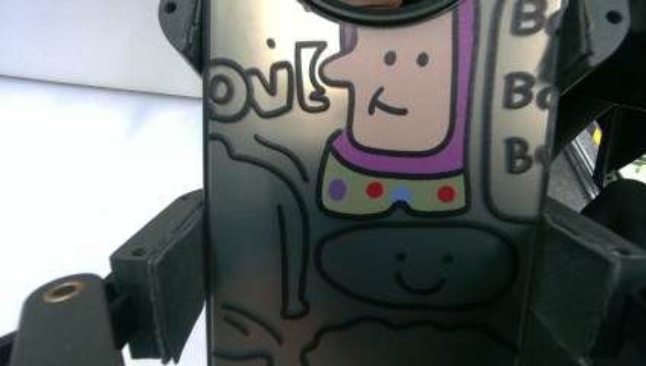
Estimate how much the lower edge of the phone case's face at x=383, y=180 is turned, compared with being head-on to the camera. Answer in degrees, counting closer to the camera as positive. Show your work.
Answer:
Normal (right, down, forward): x=-0.06, y=0.13, z=-0.99
Result: -7
